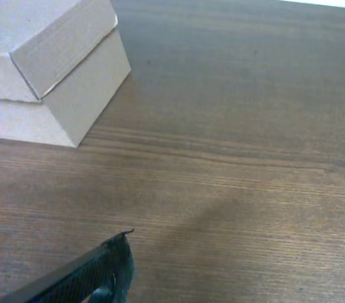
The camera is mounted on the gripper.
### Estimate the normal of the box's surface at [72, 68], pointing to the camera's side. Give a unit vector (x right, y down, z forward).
[0.95, 0.15, -0.28]

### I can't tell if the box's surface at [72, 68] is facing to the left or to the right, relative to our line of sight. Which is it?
right

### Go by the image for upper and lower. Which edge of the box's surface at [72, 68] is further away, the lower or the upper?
lower

